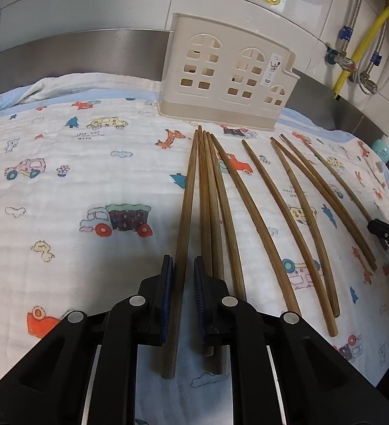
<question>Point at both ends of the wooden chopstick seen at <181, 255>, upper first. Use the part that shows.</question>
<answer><195, 130> and <167, 378></answer>
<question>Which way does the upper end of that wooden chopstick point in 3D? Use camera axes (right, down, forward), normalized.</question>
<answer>[0.06, -0.80, 0.60]</answer>
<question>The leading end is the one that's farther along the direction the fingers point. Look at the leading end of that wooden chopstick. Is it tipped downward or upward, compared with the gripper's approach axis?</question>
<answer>upward</answer>
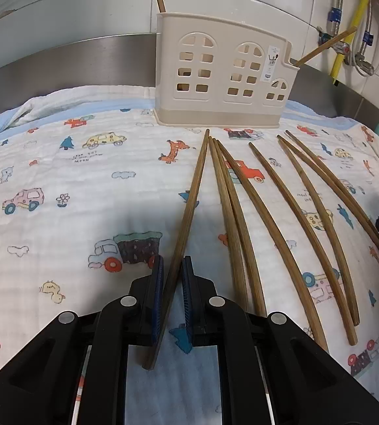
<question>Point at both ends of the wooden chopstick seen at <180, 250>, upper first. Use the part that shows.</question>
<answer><207, 128> and <149, 370></answer>
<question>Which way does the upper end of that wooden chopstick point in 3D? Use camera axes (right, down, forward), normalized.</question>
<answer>[0.18, -0.78, 0.60]</answer>
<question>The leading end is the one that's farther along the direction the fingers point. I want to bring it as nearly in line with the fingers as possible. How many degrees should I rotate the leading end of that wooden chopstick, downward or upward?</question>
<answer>turn it downward by 38°</answer>
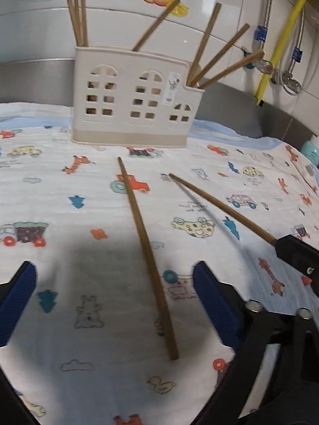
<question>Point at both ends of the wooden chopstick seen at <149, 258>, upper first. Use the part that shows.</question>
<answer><119, 156> and <175, 359></answer>
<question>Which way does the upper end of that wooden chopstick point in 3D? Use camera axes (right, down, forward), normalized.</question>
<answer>[-0.29, -0.76, 0.58]</answer>
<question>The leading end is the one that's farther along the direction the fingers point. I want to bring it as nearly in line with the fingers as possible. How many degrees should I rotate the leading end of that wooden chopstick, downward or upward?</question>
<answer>turn it downward by 33°</answer>
